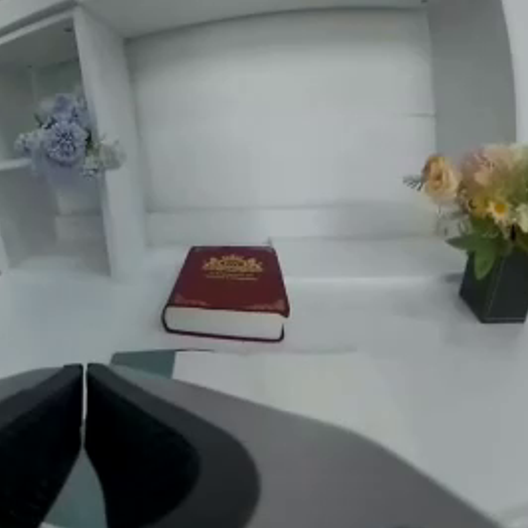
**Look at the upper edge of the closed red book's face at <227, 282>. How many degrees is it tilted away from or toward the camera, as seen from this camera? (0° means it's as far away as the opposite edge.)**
away by 62 deg

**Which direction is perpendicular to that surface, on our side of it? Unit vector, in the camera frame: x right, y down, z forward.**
(0.04, -0.91, -0.42)

